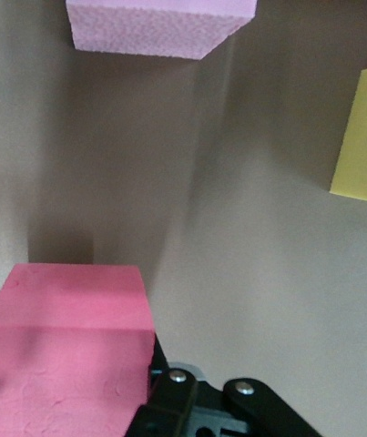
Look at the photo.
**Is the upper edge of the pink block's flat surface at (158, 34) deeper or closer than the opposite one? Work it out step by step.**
Normal (right, down, forward): x=-0.12, y=0.97, z=0.20
Result: Closer.

